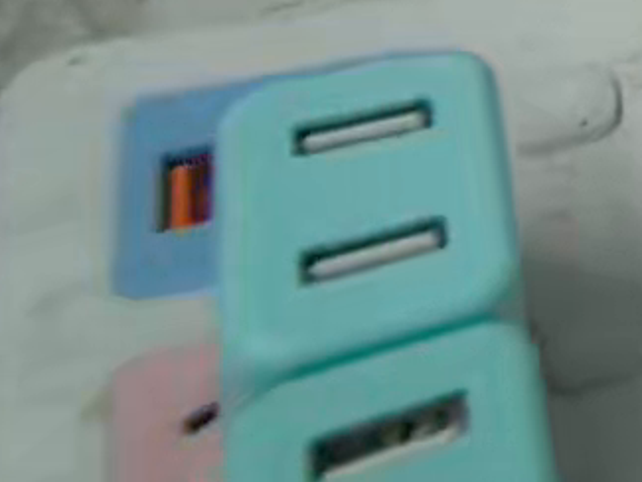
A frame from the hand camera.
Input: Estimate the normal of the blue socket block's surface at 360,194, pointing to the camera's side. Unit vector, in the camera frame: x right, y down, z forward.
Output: [-0.11, -0.61, -0.78]
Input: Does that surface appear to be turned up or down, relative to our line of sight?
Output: Up.
